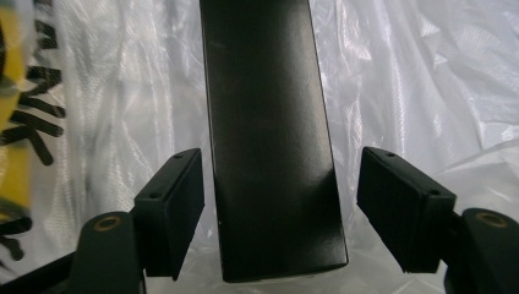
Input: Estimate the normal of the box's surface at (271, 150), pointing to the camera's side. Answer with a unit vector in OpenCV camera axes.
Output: x=0.09, y=-0.16, z=-0.98
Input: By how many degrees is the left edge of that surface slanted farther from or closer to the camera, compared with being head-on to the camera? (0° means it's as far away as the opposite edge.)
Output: 8° closer to the camera
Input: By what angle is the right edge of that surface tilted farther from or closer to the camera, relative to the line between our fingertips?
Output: 5° farther from the camera
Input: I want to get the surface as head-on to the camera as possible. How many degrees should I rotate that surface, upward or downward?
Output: turn it 8° downward
